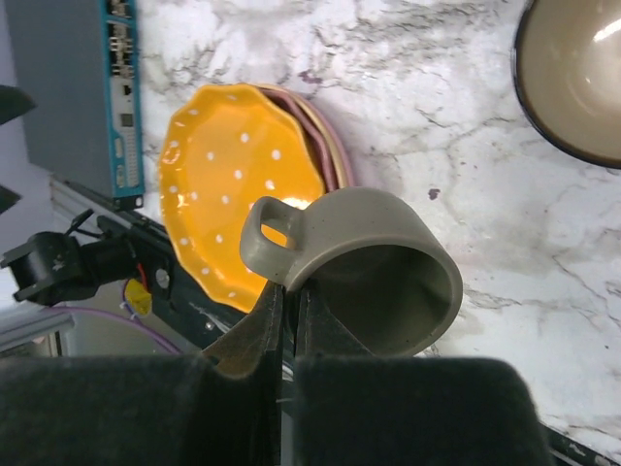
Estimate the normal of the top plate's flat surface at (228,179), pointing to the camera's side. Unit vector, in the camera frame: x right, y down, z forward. x=-0.57, y=0.20, z=-0.80
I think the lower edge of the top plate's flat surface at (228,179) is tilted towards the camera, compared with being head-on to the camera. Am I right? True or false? False.
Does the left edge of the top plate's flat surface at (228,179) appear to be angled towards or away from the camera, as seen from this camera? Away.
